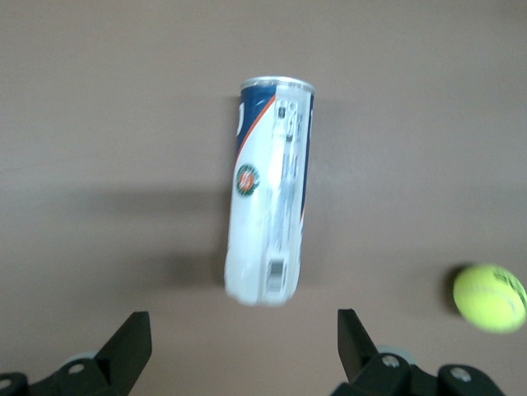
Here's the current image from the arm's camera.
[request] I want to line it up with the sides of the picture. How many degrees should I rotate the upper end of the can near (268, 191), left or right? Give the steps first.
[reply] Ends: upper (278, 76); lower (258, 305)
Result: Turn it 5° left.
